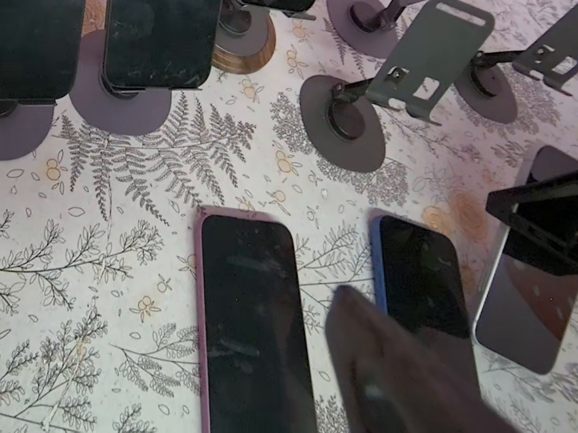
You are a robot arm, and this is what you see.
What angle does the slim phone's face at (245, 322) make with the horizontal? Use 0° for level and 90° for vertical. 2°
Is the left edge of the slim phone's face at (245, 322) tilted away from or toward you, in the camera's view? toward me
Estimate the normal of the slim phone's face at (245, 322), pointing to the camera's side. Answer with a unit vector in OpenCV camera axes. x=0.58, y=-0.21, z=-0.79
